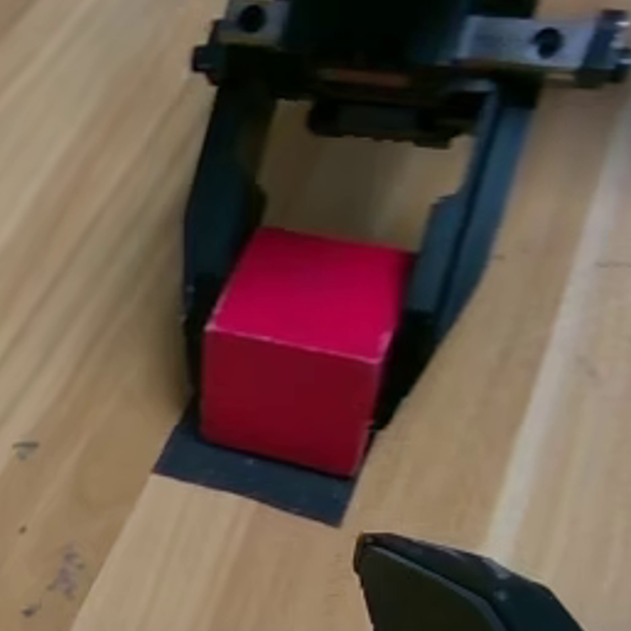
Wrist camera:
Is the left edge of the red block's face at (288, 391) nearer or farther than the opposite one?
Farther.
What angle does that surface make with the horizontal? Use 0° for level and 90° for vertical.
88 degrees.
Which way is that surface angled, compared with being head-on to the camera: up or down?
Down.
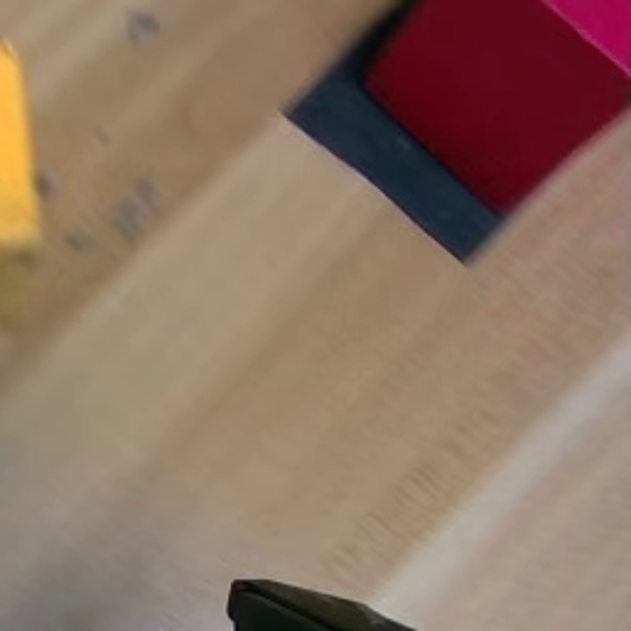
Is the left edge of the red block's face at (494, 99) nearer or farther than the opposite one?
Farther.
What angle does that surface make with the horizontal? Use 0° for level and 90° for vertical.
90 degrees.
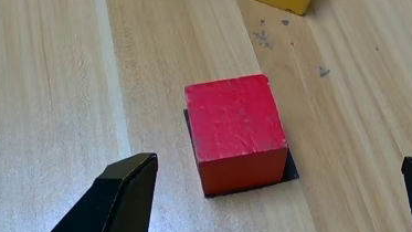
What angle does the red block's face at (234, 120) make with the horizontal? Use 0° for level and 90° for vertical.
2 degrees.
